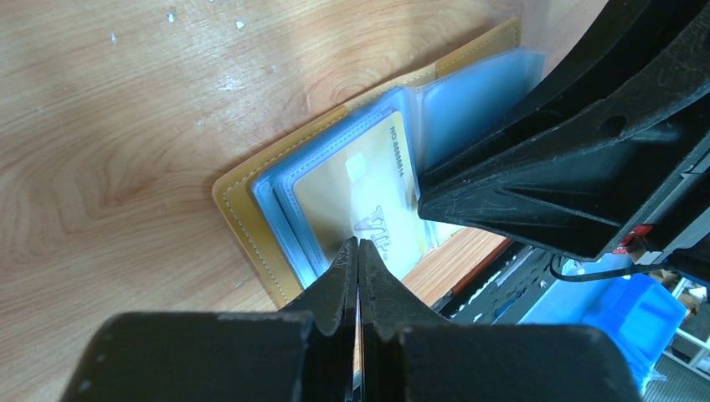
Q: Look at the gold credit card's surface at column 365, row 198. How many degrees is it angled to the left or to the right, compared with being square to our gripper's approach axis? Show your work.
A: Normal (right, down, forward): x=0.57, y=0.37, z=-0.73
Fingers: x=0.02, y=-0.77, z=0.64
Result: 38 degrees to the right
